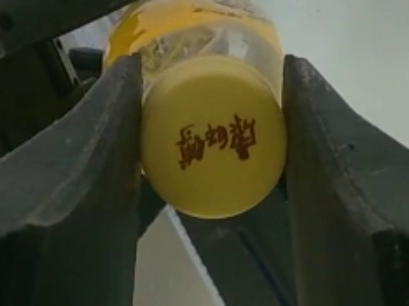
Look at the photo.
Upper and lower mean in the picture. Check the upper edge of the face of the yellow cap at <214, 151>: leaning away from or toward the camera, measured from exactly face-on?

Toward the camera.

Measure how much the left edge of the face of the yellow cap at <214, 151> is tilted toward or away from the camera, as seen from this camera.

3° toward the camera.

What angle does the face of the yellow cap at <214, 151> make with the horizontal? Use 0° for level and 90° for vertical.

54°.

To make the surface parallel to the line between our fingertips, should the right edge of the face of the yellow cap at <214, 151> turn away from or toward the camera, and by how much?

Turn it 4° toward the camera.

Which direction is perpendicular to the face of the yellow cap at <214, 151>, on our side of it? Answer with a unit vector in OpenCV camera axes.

x=0.04, y=0.20, z=-0.98

